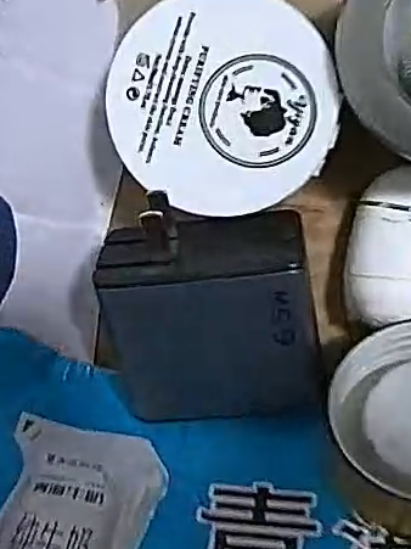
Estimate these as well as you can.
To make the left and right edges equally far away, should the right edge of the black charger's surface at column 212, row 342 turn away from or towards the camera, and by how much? Turn it 5 degrees away from the camera.
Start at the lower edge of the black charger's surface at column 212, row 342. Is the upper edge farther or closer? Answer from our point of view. Closer.
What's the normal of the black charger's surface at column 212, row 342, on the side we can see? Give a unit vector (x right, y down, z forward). [-0.08, 0.53, -0.85]
